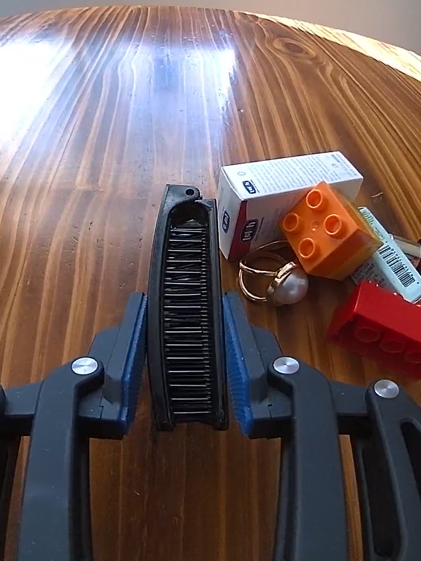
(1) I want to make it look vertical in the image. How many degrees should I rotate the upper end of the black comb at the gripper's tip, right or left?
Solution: 0 degrees
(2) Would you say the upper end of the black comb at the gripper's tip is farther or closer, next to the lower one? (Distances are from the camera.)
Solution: farther
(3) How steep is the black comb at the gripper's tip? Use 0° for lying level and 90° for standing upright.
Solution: 2 degrees
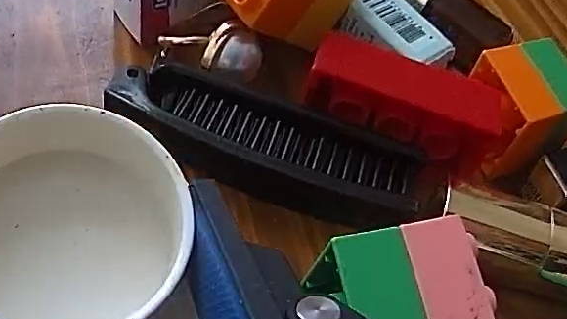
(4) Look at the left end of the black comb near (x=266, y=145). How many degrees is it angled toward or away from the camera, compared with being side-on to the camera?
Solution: 4 degrees away
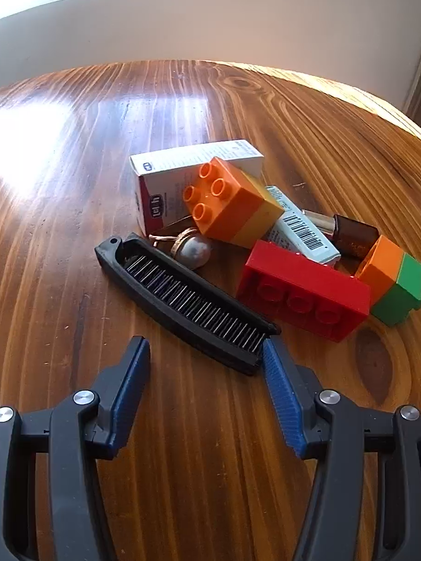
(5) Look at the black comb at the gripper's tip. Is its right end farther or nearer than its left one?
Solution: nearer
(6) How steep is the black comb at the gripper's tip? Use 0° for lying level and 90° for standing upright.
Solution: 3 degrees
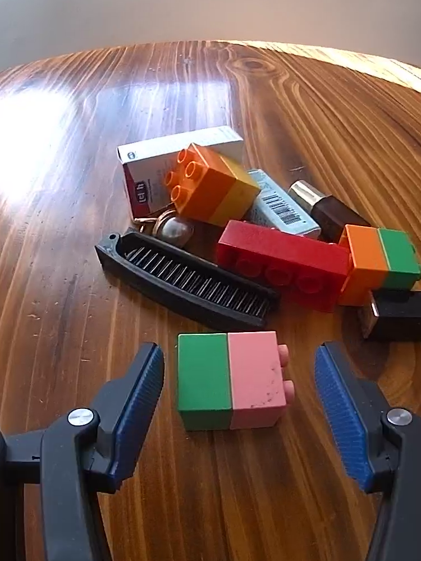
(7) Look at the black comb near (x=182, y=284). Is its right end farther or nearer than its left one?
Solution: nearer
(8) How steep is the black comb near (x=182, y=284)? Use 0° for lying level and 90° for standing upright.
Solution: 0 degrees
